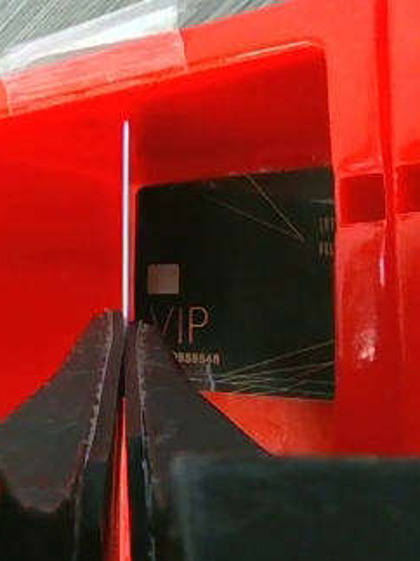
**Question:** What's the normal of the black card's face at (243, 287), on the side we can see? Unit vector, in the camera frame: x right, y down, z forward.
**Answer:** [-0.50, -0.02, -0.86]

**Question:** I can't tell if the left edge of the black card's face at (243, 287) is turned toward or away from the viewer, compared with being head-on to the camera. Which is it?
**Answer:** Away.

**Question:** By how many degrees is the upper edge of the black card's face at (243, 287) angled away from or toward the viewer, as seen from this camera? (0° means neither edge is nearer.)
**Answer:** 1 degree away.

